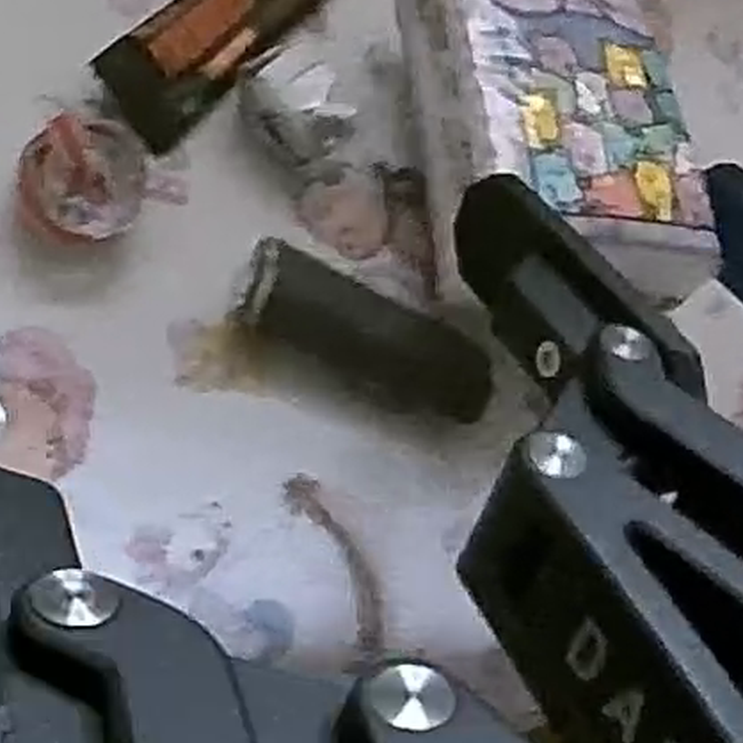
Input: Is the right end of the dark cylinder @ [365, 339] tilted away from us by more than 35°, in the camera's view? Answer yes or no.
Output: no
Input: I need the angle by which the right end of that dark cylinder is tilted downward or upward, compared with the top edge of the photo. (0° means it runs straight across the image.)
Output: down by 28°
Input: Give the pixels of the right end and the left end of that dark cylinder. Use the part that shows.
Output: [488, 404] and [242, 274]
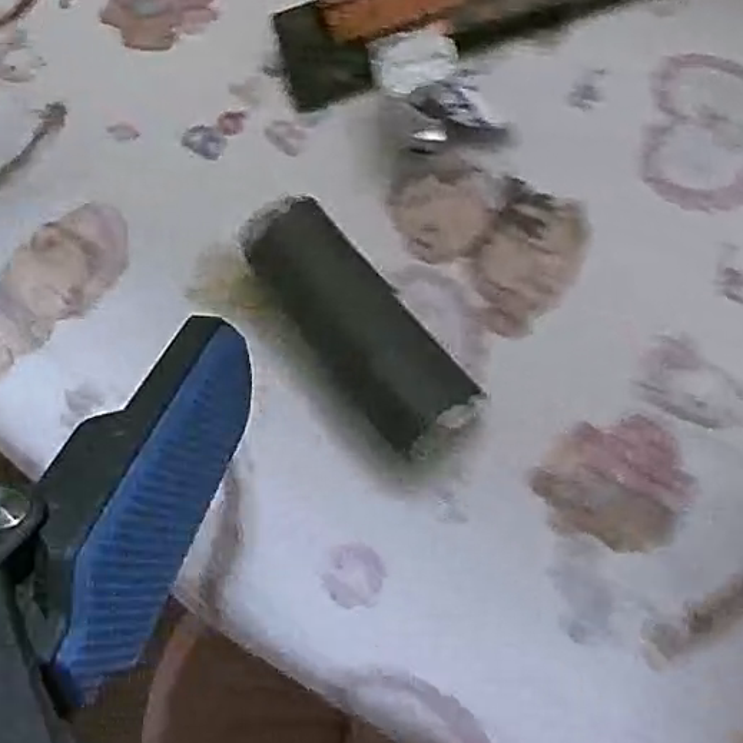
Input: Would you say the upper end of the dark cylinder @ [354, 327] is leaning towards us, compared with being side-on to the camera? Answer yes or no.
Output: no
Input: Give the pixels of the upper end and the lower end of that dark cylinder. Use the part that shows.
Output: [263, 212] and [450, 439]
